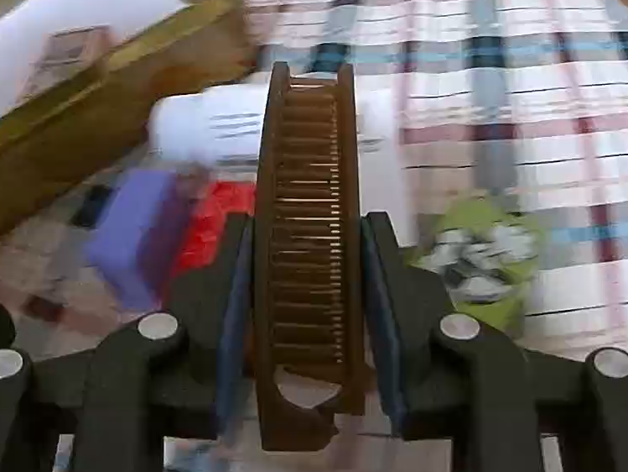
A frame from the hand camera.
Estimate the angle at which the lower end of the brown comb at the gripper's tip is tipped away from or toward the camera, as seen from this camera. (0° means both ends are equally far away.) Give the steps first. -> Ends: lower <307, 451>; upper <308, 62>
Axis, upper to lower (right, down, forward): (0.00, 0.94, -0.35)
Result: Toward by 21 degrees
